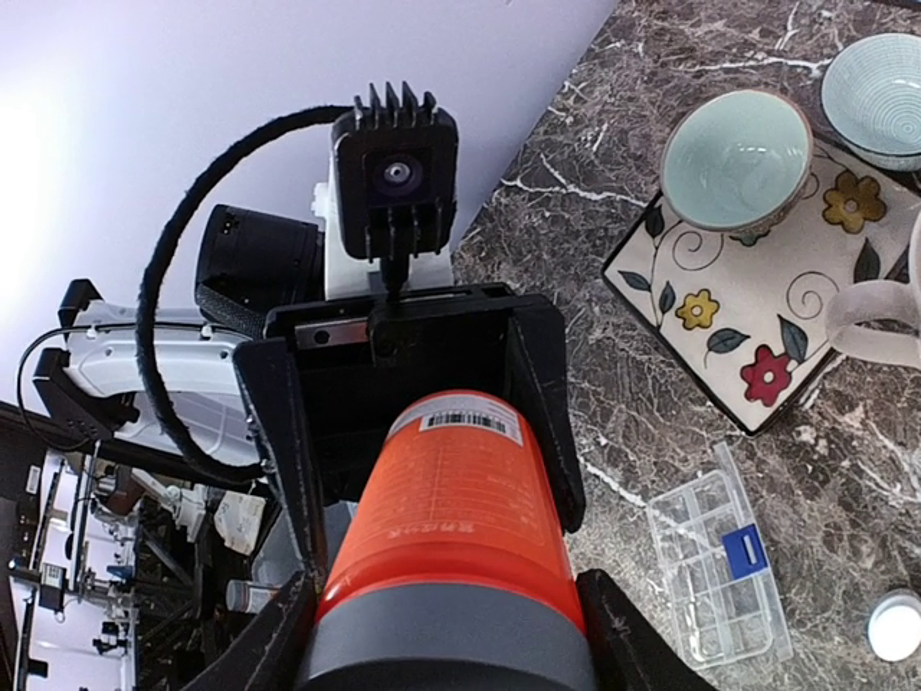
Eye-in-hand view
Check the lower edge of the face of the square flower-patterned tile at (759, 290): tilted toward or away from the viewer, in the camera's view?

Toward the viewer

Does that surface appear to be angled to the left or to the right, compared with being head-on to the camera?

To the left

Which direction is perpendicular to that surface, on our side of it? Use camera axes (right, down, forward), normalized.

[-0.75, -0.31, -0.59]

